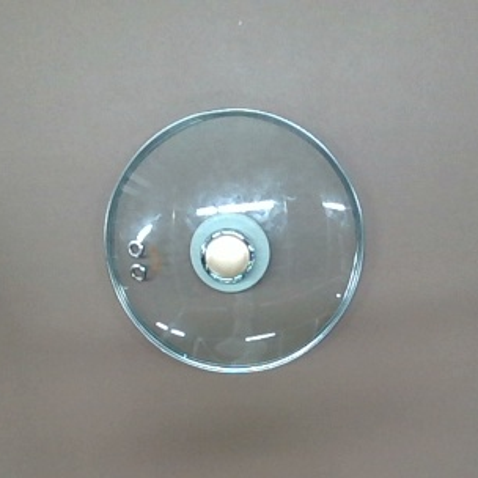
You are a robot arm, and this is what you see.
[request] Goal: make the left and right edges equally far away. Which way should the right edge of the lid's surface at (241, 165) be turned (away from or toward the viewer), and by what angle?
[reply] turn it away from the viewer by 2°
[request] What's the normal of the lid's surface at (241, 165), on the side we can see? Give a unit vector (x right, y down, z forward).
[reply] x=-0.04, y=0.08, z=-1.00
